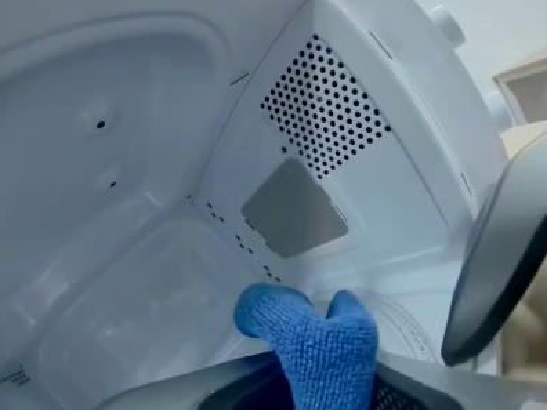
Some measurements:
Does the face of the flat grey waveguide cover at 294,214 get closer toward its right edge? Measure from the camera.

Yes

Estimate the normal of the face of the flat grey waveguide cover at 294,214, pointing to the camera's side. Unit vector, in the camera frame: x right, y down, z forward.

[-0.62, 0.49, -0.62]

